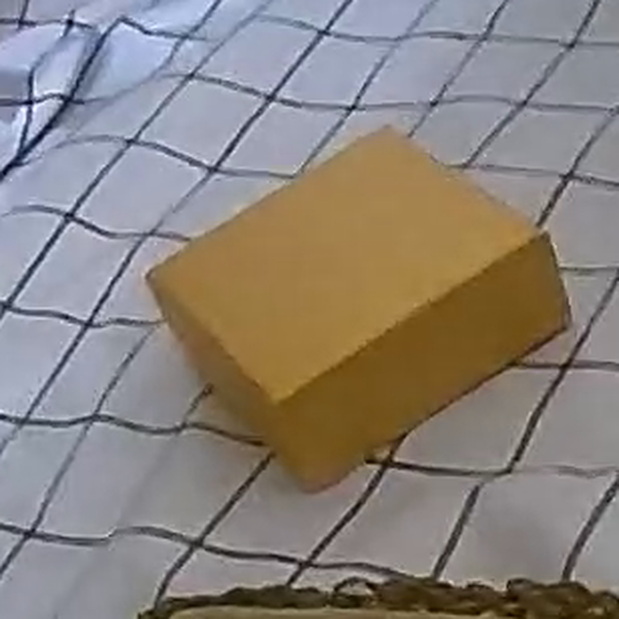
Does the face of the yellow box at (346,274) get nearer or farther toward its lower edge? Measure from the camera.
Nearer
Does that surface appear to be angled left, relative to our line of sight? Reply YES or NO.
YES
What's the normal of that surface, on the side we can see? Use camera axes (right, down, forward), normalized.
[-0.32, -0.74, -0.59]
